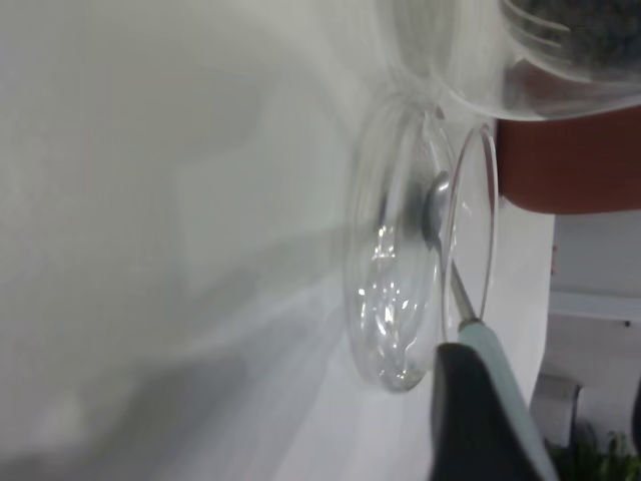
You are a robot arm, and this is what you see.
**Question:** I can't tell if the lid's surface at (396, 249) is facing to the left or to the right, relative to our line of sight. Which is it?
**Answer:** to the right

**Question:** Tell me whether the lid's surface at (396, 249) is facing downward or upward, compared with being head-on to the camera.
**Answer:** downward

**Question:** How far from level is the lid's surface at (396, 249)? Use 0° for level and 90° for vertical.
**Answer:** 3°

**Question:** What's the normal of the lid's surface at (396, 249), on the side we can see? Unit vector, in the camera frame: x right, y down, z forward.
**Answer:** (0.90, 0.09, -0.44)

